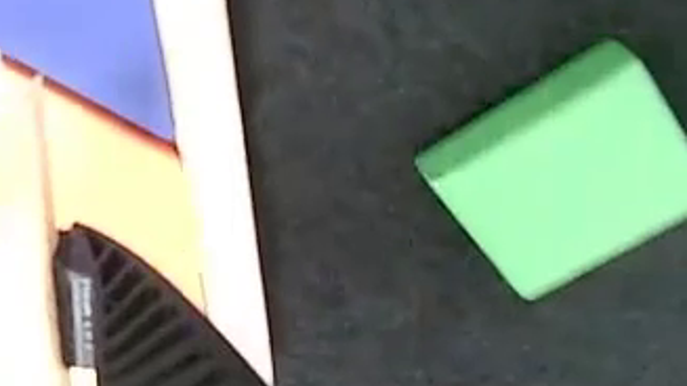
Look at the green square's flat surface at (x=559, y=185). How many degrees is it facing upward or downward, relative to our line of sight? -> Down by 36°
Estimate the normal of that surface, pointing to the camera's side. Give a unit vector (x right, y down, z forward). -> [0.25, 0.55, -0.80]
